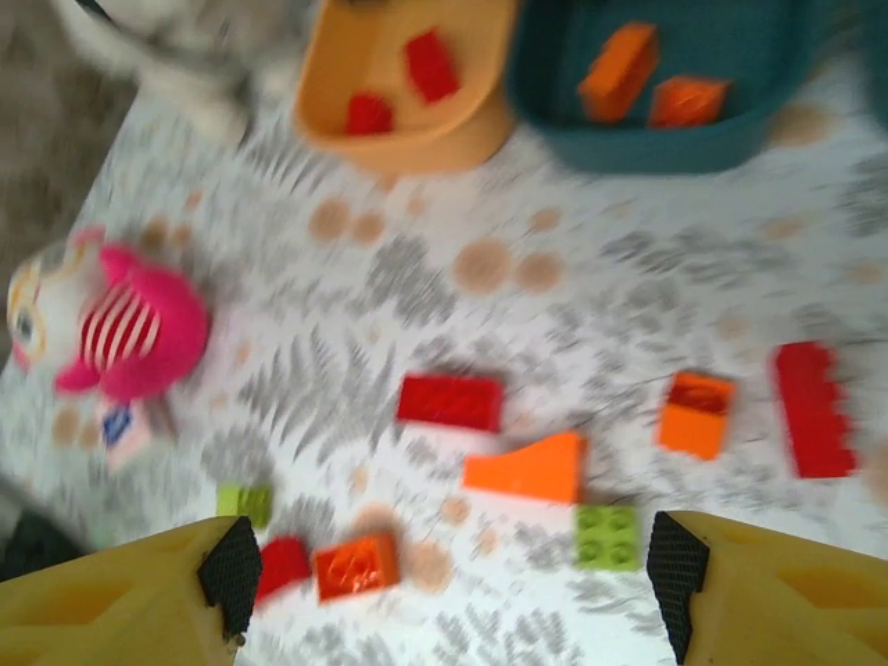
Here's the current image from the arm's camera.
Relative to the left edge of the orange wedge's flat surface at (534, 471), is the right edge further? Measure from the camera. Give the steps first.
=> Normal (right, down, forward): [-0.40, -0.27, -0.87]
Result: no
